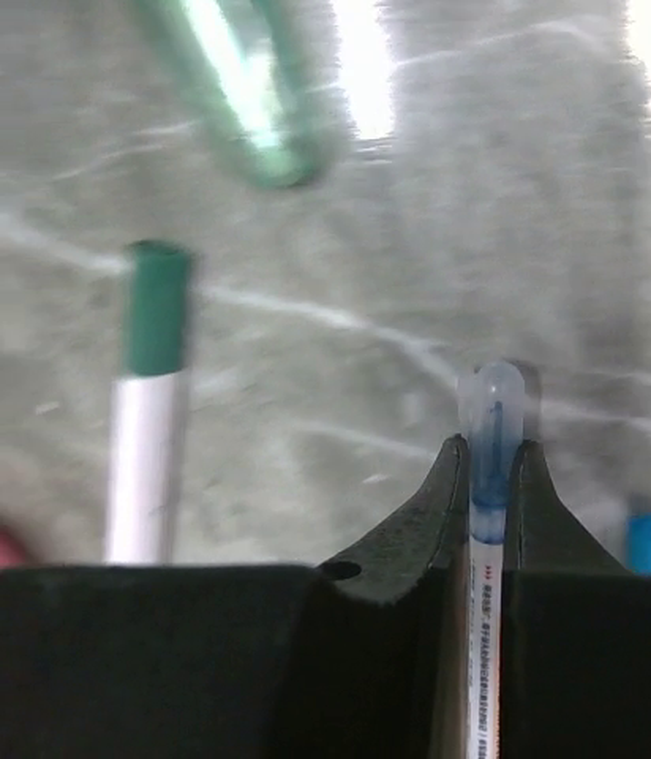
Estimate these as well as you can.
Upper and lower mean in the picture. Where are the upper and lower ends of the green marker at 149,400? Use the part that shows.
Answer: 161,242 and 137,564
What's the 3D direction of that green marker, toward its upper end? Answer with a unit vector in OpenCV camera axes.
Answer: [0.17, -0.87, -0.47]
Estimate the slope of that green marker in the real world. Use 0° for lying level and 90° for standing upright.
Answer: 0°.
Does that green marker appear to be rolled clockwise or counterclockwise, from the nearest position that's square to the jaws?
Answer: CW.
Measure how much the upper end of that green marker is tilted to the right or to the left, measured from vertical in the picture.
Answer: Right by 4°.
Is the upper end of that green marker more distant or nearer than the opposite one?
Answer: Nearer.
